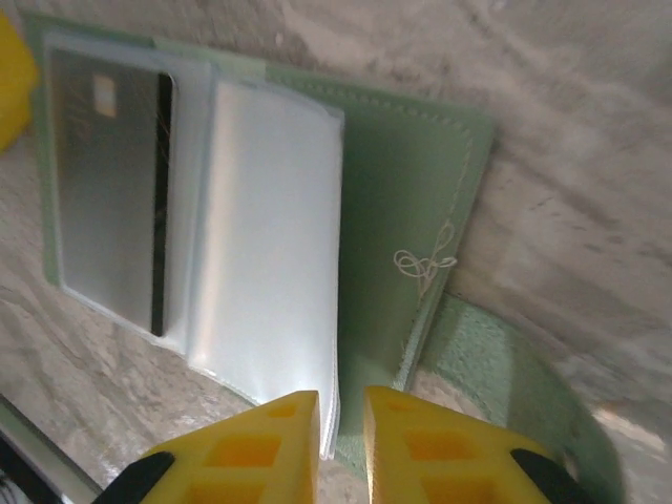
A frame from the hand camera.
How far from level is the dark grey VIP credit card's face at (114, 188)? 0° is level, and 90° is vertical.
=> 1°
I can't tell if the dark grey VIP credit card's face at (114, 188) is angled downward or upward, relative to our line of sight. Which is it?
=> down
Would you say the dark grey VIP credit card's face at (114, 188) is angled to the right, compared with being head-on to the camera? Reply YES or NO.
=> NO
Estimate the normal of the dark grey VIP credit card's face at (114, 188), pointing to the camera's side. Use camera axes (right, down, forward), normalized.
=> x=-0.49, y=0.23, z=-0.84
